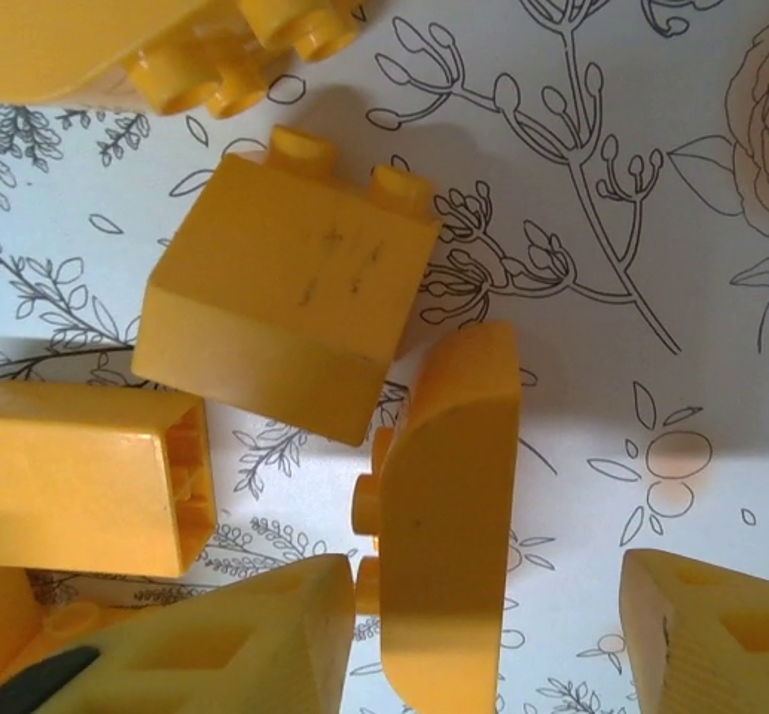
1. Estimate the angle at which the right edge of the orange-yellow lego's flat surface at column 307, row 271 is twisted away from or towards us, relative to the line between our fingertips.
17 deg away from us
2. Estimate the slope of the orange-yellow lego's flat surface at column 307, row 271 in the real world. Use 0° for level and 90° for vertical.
46 deg
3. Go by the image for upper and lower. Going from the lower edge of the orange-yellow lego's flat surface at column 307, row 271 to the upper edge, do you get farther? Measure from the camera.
yes
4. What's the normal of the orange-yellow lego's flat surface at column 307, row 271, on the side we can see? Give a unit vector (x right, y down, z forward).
(0.13, -0.37, -0.92)
